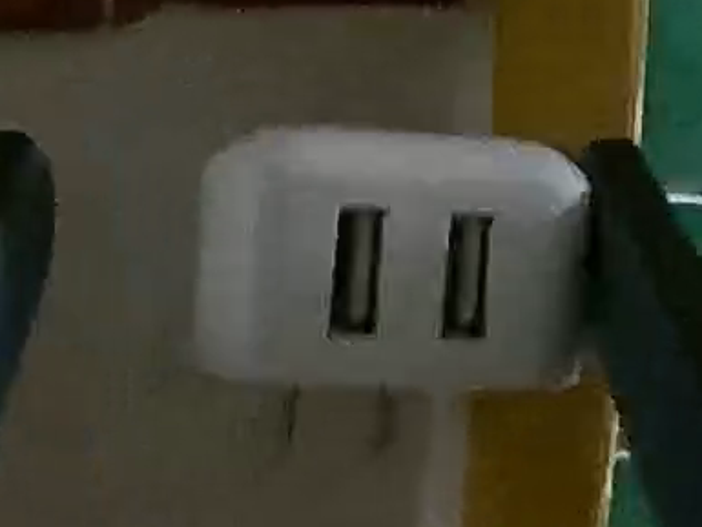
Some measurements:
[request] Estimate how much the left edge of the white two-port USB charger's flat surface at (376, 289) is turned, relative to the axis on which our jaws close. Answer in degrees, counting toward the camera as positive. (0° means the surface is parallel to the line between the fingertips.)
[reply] 0
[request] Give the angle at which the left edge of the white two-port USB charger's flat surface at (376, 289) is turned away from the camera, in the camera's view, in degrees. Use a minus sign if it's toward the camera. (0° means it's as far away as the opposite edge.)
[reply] -4
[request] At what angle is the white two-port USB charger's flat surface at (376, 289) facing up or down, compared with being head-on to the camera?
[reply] down by 11°
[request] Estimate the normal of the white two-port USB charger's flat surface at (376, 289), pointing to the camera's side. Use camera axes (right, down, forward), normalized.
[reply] [0.05, 0.17, -0.98]
